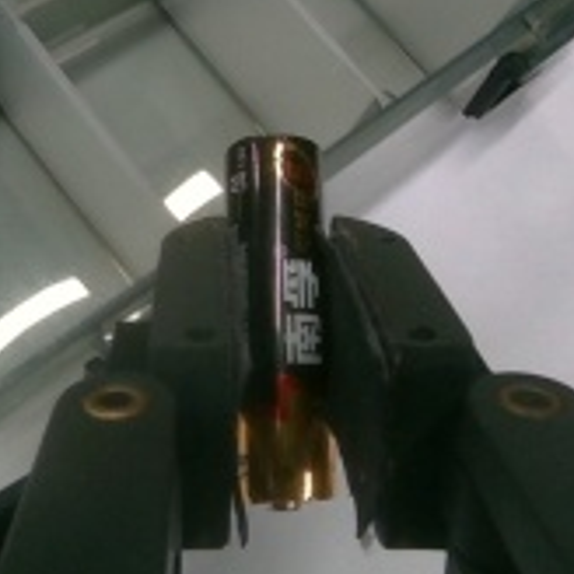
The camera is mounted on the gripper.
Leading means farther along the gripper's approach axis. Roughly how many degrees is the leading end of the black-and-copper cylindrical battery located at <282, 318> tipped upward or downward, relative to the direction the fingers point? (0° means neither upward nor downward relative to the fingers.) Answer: 53° upward
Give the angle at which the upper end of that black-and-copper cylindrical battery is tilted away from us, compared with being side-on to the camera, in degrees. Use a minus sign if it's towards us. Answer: 14
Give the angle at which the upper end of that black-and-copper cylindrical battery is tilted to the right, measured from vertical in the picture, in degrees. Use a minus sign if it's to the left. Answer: -2
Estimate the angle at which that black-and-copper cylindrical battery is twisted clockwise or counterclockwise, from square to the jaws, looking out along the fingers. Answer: 0°
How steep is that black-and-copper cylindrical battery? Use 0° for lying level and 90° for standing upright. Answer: 1°
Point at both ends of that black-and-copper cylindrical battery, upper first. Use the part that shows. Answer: <276, 137> and <288, 509>
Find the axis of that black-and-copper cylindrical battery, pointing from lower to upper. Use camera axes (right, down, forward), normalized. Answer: x=-0.03, y=-0.96, z=0.27
